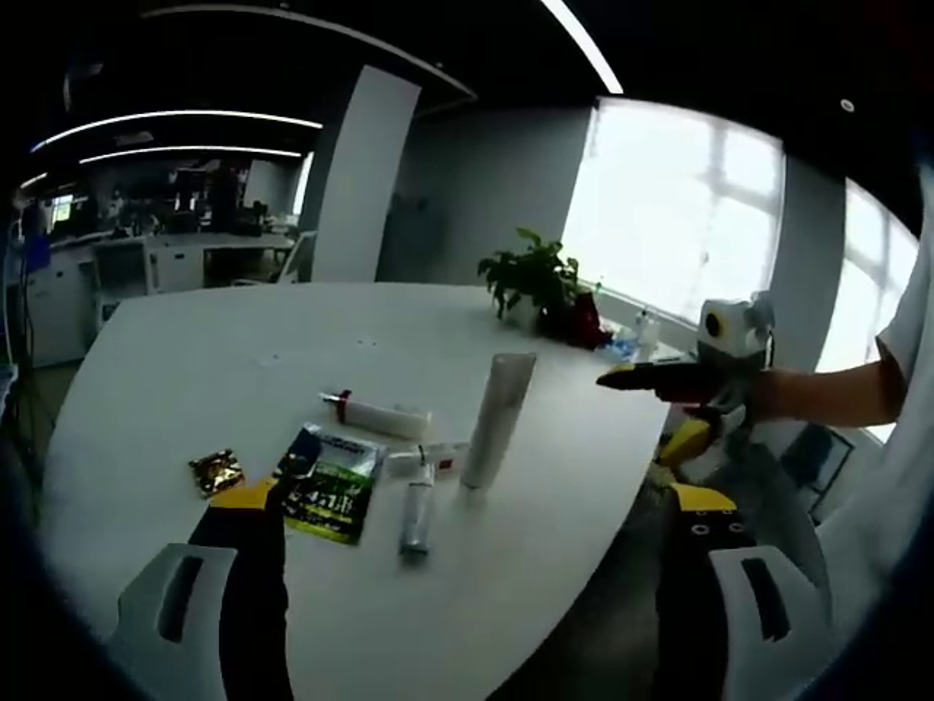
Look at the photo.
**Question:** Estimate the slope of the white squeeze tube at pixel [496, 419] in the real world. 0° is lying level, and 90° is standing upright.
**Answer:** 87 deg

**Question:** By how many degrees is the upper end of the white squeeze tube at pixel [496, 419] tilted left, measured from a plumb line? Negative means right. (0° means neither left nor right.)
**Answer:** 1

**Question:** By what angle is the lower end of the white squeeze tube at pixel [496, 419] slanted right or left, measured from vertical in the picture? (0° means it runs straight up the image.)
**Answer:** 17 deg left

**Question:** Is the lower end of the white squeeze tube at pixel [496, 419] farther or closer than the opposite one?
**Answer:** farther

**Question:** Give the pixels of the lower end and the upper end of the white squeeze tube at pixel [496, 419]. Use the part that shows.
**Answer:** [474, 488] and [517, 349]

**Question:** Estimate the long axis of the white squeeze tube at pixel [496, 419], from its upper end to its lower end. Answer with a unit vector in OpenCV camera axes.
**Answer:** (-0.21, 0.93, 0.31)

